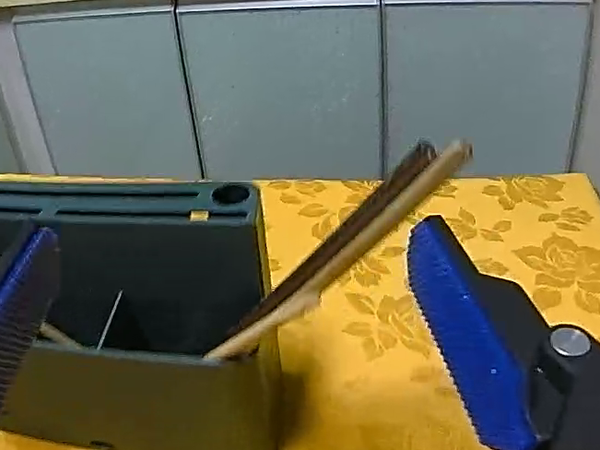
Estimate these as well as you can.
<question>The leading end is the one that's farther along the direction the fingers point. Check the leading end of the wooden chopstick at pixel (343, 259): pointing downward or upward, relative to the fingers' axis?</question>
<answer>down</answer>
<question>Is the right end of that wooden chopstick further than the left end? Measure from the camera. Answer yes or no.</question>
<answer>no</answer>
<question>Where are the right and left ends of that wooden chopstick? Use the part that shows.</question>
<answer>(466, 141) and (213, 367)</answer>
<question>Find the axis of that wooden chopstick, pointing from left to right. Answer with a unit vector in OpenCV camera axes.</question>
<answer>(0.51, -0.54, -0.66)</answer>
